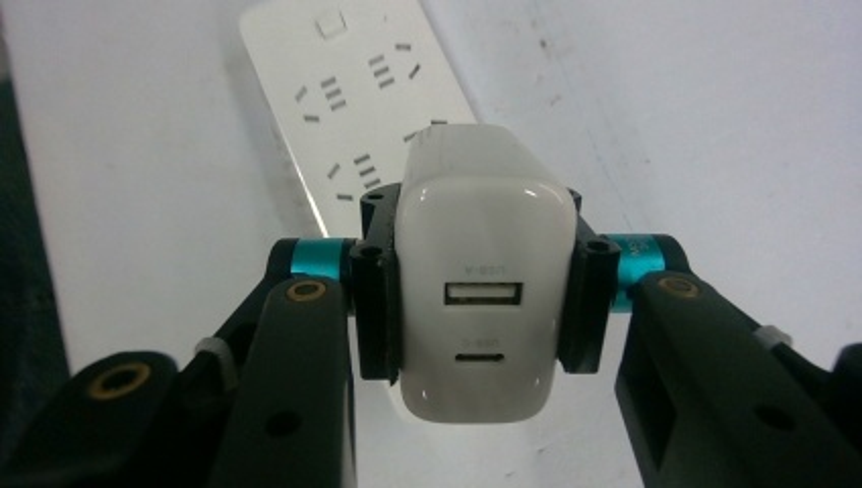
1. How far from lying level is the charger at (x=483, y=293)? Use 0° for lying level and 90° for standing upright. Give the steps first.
Ends: right (x=521, y=293); left (x=446, y=293)
Axis, left to right (right, down, forward): x=1.00, y=-0.01, z=-0.03
Up: x=-0.07, y=-0.12, z=-0.99
Result: 3°
